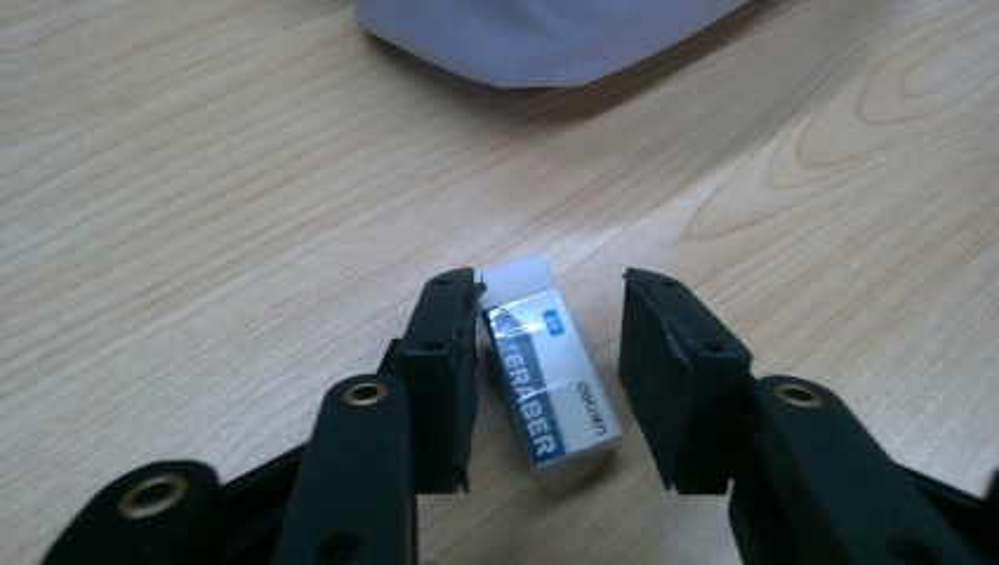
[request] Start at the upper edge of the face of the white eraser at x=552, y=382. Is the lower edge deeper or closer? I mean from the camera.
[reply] closer
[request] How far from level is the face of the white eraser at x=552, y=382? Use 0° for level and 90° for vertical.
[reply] 3 degrees
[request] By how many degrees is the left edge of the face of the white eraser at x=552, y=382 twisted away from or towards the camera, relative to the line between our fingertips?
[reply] away by 1 degree
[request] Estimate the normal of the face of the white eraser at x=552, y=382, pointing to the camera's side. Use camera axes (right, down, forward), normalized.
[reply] (-0.01, -0.54, -0.84)
